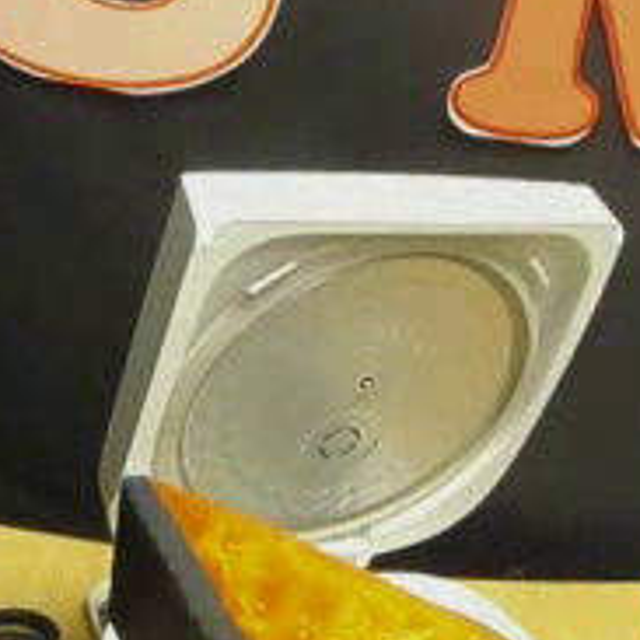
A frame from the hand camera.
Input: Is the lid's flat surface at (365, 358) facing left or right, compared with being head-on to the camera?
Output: right
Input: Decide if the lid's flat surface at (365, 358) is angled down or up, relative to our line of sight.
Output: down
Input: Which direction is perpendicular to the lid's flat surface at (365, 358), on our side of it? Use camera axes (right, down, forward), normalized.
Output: x=0.44, y=0.55, z=-0.71
